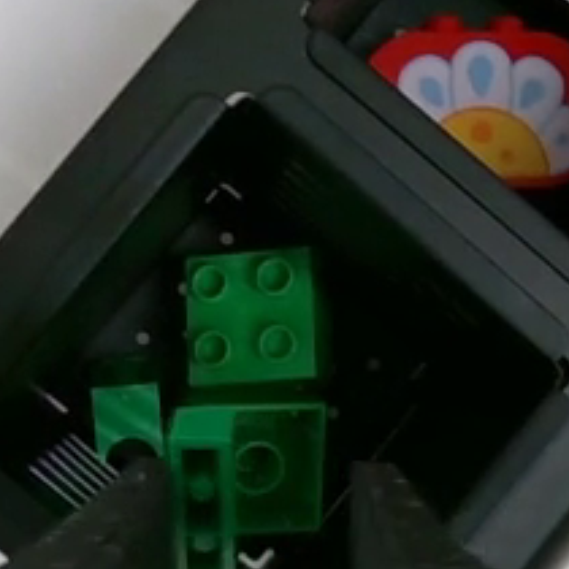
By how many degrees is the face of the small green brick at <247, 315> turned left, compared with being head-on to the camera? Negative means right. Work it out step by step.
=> Normal (right, down, forward): (-0.22, -0.17, -0.96)
Result: 15
